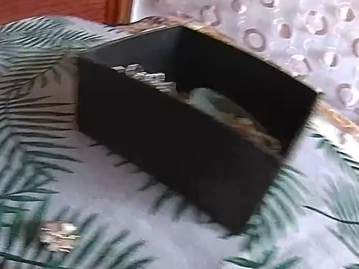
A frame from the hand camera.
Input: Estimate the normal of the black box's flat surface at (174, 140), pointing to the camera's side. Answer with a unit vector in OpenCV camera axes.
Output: [-0.51, 0.40, -0.76]
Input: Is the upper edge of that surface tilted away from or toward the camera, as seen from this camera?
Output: Toward.
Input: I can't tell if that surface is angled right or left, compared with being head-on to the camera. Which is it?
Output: Left.
